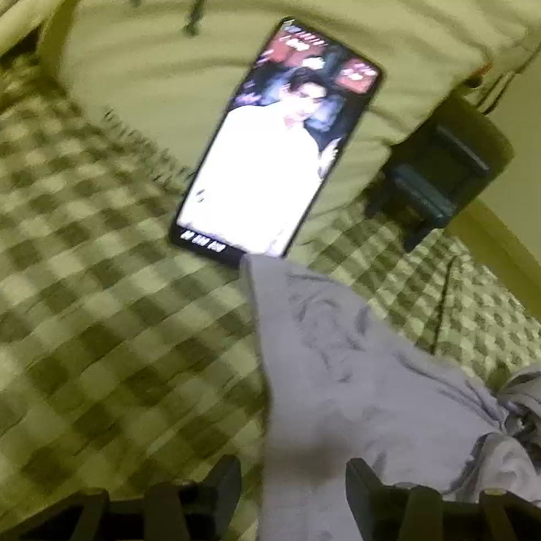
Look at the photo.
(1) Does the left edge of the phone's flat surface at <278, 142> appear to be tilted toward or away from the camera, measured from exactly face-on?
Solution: Toward the camera.
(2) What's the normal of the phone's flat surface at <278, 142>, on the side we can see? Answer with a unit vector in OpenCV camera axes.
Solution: (0.16, 0.31, -0.94)
